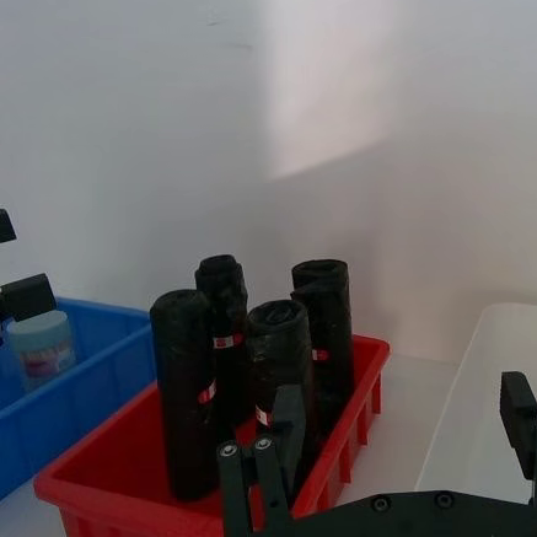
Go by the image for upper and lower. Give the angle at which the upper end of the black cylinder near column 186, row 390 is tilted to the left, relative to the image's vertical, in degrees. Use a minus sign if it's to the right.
5
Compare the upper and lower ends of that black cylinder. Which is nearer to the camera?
The upper end.
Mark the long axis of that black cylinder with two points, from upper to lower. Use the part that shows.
column 177, row 290 and column 196, row 499
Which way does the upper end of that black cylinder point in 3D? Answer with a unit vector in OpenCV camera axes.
x=-0.03, y=-0.94, z=-0.34
